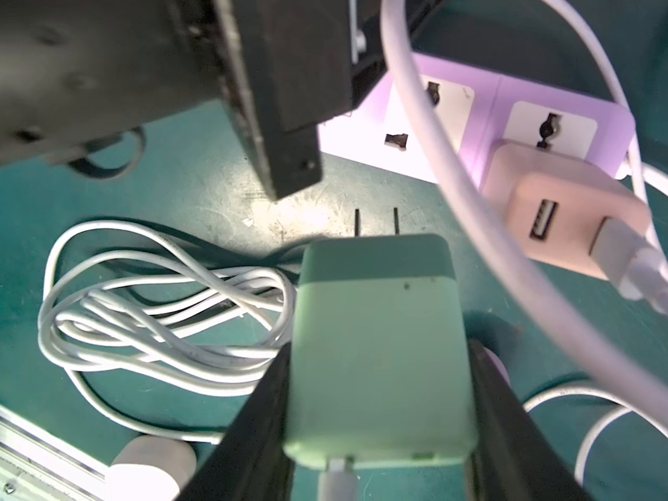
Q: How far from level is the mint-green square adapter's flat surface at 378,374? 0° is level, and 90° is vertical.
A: 45 deg
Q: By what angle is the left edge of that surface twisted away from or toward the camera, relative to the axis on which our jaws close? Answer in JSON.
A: {"direction": "away", "degrees": 2}
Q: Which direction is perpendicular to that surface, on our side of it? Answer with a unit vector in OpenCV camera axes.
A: [-0.13, -0.29, -0.95]
